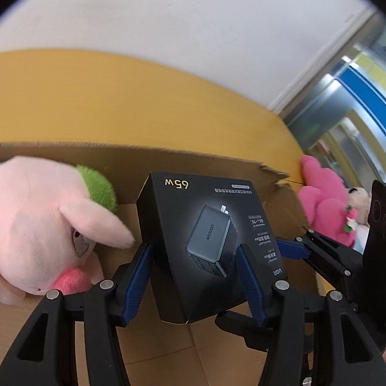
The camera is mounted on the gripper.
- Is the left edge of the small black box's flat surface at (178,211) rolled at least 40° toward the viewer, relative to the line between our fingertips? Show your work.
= Normal (right, down, forward): (0.50, -0.44, -0.75)
Line between the fingertips: (1.00, 0.01, 0.01)
Result: No.
